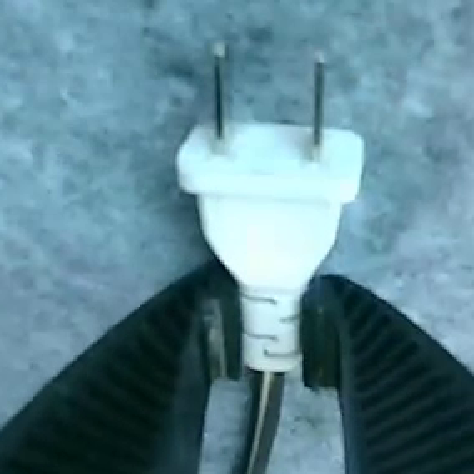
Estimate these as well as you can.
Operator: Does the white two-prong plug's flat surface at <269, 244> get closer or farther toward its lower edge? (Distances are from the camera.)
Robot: farther
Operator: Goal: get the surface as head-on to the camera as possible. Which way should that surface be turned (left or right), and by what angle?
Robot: turn it right by 3°
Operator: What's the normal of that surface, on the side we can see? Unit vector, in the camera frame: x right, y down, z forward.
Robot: (-0.08, 0.59, -0.80)
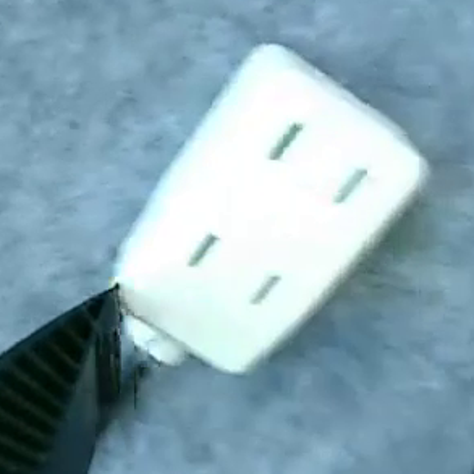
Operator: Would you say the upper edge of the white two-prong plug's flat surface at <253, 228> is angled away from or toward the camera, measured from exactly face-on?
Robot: toward
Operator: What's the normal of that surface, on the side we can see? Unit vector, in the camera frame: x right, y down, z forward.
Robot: (-0.01, 0.39, -0.92)
